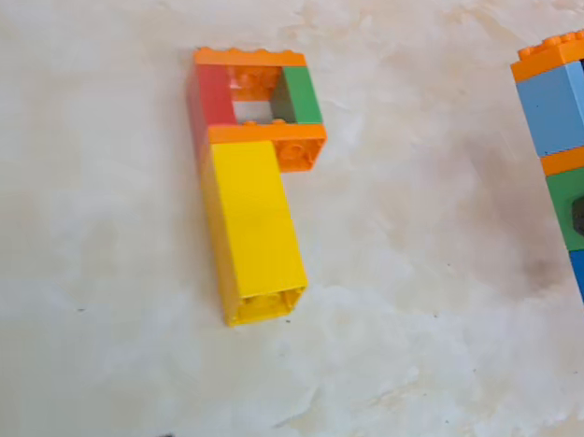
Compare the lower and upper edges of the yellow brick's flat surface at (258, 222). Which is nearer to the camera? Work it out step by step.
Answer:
Normal (right, down, forward): x=0.23, y=-0.49, z=-0.84
Result: the lower edge
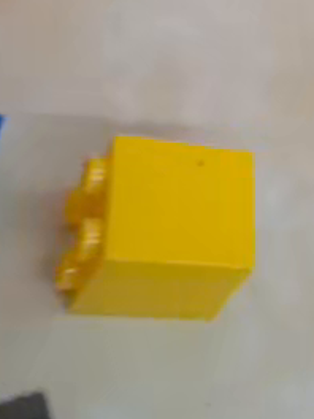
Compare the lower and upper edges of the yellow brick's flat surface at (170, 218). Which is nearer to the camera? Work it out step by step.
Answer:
Normal (right, down, forward): x=0.28, y=-0.40, z=-0.87
Result: the lower edge
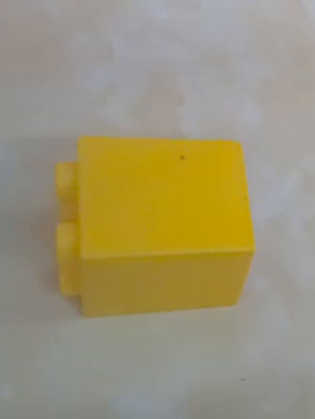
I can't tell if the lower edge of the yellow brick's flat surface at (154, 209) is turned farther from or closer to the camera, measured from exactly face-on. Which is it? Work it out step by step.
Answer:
Normal (right, down, forward): x=0.05, y=-0.50, z=-0.86
Result: closer to the camera
